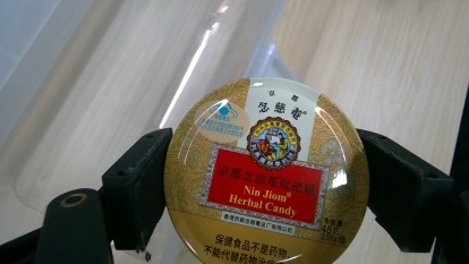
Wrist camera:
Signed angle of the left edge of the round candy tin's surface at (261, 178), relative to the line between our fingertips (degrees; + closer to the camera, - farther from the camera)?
-1

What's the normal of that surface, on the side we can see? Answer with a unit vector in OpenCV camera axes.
(-0.04, -0.08, -1.00)

